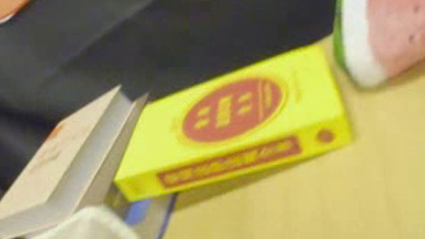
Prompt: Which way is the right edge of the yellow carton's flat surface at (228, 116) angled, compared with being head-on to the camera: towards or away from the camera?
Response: towards

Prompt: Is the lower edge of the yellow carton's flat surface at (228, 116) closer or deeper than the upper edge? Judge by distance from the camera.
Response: closer

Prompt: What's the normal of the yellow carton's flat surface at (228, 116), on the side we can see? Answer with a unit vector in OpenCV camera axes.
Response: x=-0.41, y=-0.76, z=-0.50

